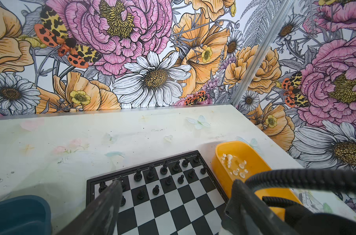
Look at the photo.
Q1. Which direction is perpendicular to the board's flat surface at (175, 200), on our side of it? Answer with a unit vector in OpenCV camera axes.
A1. x=0.24, y=-0.78, z=-0.58

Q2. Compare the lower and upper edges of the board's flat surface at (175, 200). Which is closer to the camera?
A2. Lower

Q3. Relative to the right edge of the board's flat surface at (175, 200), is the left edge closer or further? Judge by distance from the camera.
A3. Closer

